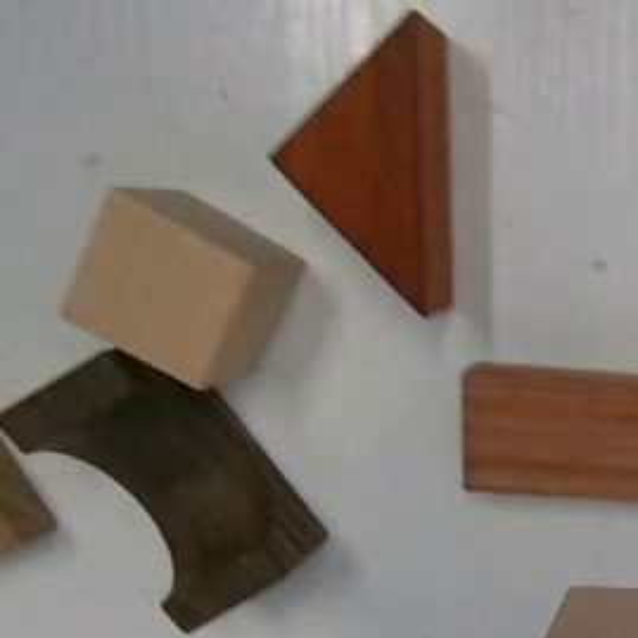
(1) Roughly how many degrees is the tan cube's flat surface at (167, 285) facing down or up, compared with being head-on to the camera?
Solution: down by 5°
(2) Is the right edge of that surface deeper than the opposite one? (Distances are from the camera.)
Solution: no
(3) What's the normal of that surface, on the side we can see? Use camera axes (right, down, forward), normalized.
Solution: (-0.31, 0.09, -0.95)
